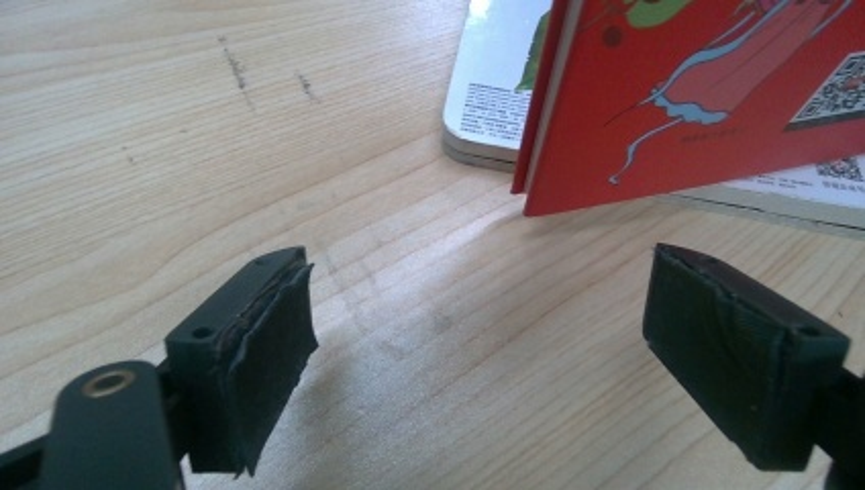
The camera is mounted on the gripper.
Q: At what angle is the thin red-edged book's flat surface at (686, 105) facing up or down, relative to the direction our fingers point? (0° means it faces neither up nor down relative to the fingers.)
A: 34° down
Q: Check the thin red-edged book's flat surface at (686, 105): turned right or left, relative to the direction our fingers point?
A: right
